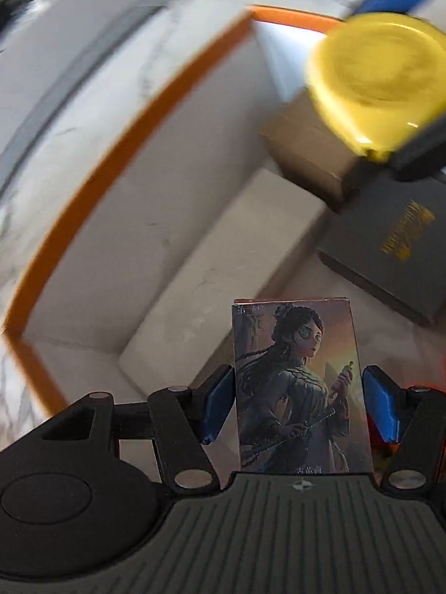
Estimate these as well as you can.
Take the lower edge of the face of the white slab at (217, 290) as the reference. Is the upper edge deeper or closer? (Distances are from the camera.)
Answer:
deeper
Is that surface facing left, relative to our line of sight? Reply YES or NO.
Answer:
YES
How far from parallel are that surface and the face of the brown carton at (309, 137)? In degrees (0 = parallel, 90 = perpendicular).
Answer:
4 deg
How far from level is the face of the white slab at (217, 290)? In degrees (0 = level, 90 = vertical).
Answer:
1 deg
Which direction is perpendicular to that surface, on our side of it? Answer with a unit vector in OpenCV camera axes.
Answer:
[-0.42, -0.20, -0.89]
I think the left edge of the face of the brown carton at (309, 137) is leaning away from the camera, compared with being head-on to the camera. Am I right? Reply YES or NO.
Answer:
YES
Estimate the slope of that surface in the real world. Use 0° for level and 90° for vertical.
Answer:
5 deg
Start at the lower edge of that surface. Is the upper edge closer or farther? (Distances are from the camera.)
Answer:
farther
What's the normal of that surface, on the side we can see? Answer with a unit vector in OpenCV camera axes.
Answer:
[-0.40, -0.15, -0.91]
